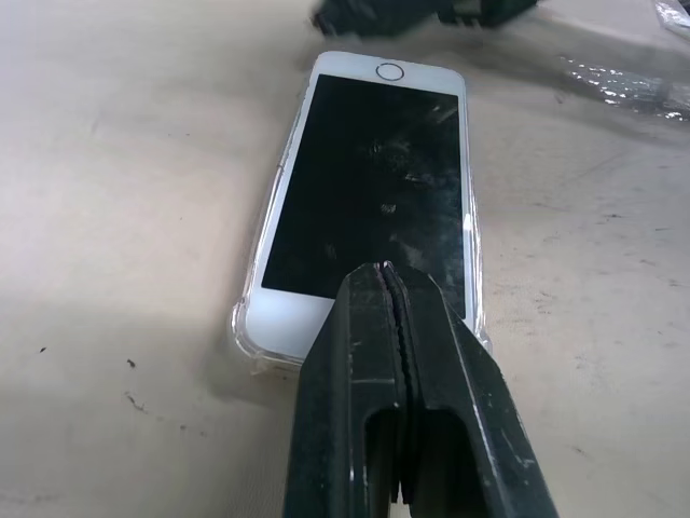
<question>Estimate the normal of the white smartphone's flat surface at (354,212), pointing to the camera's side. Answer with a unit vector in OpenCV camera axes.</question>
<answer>(0.09, -0.59, -0.80)</answer>
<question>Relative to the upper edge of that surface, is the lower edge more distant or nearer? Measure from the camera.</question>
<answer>Nearer.</answer>
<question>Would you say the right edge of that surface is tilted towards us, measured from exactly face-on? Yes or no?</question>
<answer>No.</answer>
